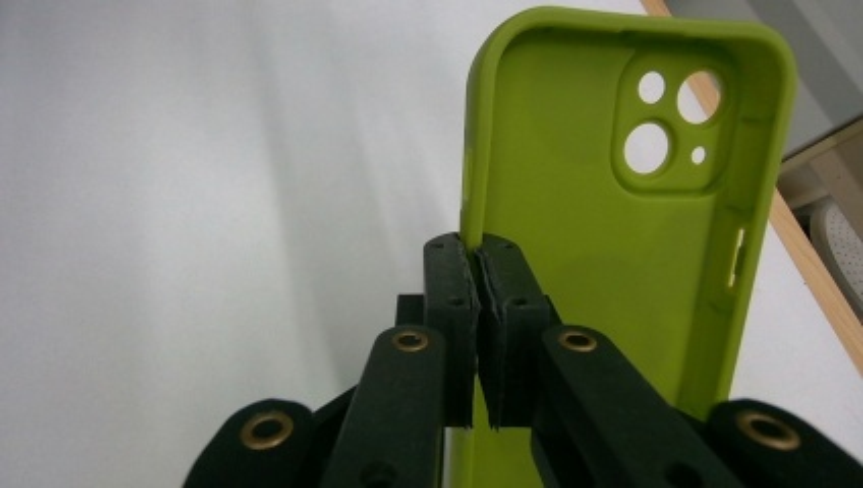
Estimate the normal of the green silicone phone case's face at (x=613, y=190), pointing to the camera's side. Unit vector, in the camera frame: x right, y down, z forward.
[0.15, 0.23, -0.96]

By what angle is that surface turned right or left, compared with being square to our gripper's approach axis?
8 degrees right

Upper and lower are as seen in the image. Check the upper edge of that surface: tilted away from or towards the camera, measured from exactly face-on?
towards

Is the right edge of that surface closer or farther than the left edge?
farther

